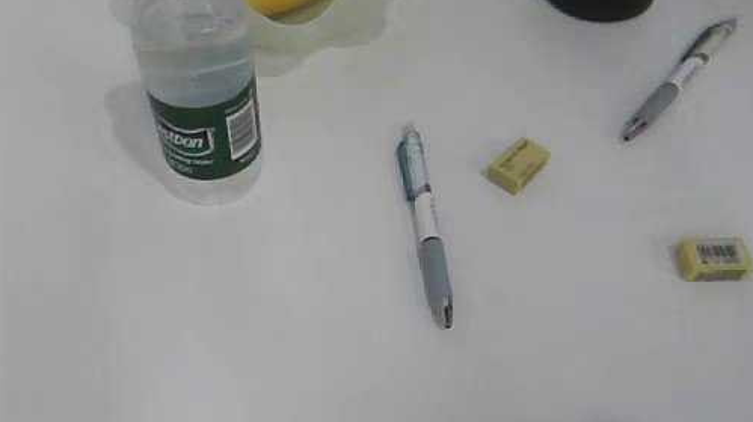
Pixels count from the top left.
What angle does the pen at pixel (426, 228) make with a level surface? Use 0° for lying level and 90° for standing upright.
0 degrees.
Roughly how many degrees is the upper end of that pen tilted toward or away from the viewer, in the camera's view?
Away by 38 degrees.
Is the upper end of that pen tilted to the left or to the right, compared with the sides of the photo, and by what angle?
Left by 12 degrees.
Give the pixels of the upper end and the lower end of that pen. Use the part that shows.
(405, 125) and (447, 328)
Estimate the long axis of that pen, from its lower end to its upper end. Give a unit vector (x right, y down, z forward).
x=-0.14, y=-0.76, z=0.64
